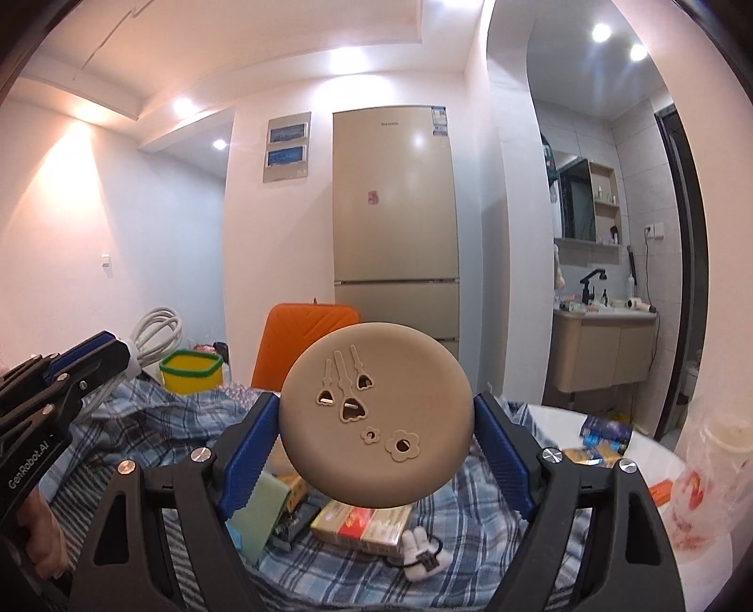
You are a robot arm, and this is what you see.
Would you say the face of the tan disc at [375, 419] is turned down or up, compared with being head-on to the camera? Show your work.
Normal (right, down, forward): x=-0.04, y=-0.56, z=-0.83
Result: Up
